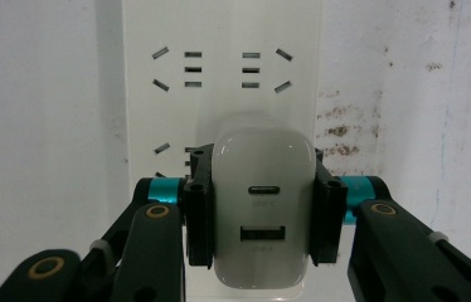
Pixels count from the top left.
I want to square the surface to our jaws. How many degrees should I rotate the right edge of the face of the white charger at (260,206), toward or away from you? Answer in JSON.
{"turn": "none", "degrees": 0}
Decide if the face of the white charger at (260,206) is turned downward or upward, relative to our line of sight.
down
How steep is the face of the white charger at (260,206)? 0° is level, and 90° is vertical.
2 degrees
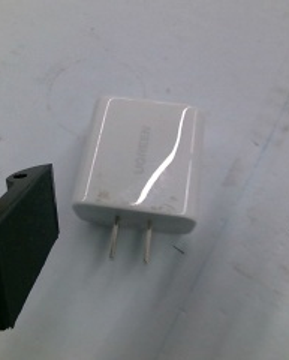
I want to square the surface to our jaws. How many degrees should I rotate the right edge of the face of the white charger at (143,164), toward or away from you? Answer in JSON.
{"turn": "toward", "degrees": 2}
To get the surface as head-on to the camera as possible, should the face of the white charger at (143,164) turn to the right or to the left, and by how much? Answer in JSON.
{"turn": "left", "degrees": 1}
